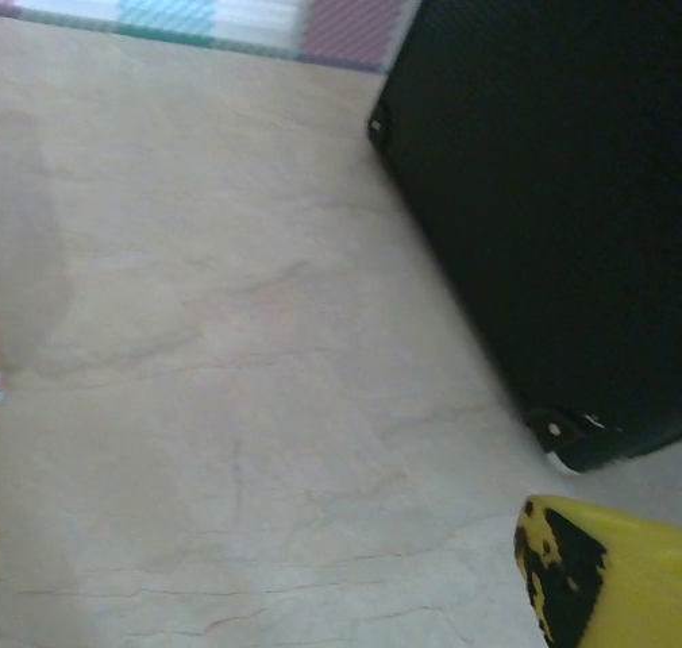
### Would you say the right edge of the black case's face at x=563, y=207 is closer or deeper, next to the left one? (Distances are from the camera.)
closer

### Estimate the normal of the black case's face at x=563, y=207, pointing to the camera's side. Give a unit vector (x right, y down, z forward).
[-0.89, 0.15, -0.43]

